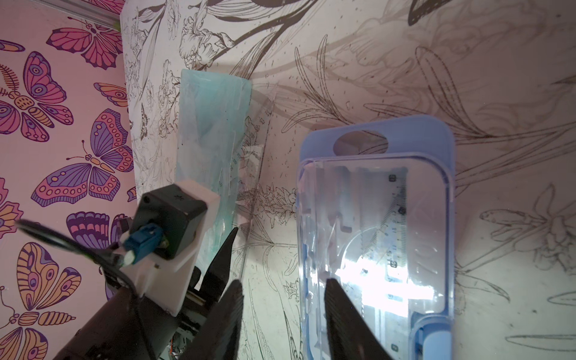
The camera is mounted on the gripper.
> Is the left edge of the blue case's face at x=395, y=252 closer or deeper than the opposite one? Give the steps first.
Normal (right, down, forward): x=-0.68, y=0.07, z=-0.73
Result: Deeper.
